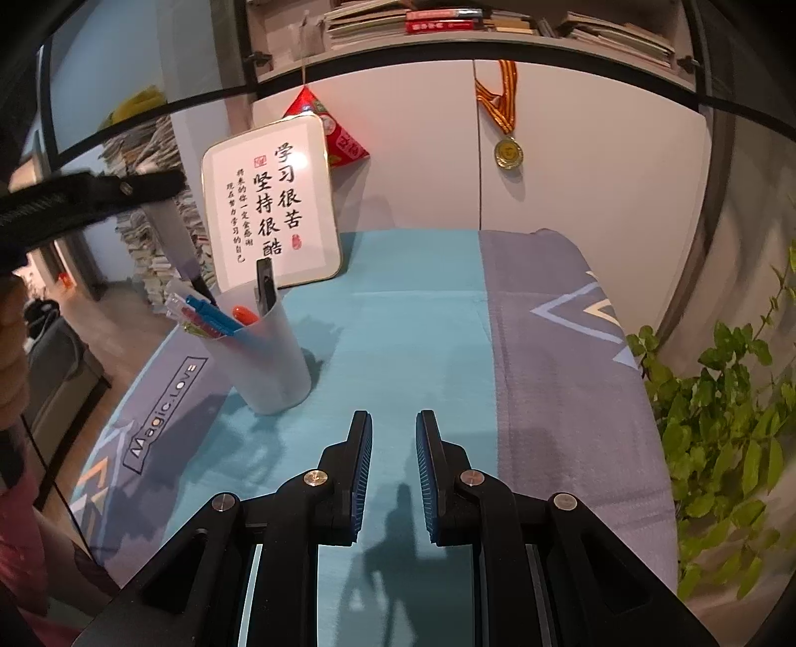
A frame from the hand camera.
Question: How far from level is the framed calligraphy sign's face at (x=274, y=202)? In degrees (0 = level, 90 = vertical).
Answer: 65°

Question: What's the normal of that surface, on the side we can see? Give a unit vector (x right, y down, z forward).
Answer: (0.04, 0.25, -0.97)

